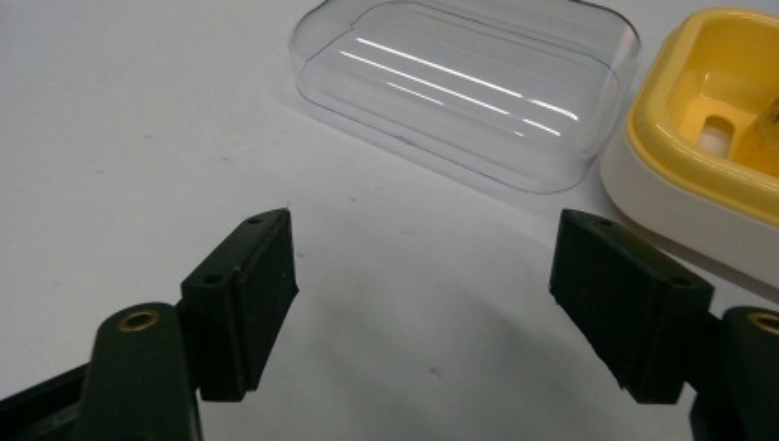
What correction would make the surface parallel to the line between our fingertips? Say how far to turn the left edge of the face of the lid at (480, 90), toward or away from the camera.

turn it 1 degree toward the camera

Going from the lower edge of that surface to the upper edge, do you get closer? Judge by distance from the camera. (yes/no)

no

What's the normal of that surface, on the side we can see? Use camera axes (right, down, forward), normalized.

[0.00, -0.56, -0.83]

